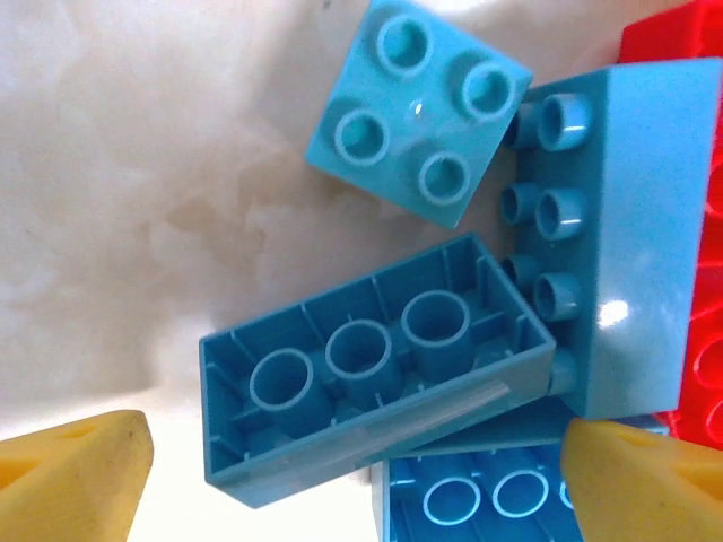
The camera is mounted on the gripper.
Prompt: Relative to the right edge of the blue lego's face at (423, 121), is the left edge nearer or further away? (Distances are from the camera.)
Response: Nearer.

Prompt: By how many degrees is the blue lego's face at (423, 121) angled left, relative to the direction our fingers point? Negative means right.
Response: -7

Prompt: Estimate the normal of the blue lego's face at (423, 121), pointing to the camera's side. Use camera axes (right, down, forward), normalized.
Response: [0.12, 0.28, -0.95]

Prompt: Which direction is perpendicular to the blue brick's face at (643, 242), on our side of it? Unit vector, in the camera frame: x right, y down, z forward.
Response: [0.12, 0.26, -0.96]

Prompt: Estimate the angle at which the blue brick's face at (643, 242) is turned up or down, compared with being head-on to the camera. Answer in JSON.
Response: {"direction": "down", "degrees": 15}

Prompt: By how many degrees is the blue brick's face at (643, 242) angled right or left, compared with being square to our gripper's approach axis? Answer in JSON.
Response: {"direction": "right", "degrees": 7}

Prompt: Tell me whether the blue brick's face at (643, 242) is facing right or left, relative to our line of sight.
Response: Right.

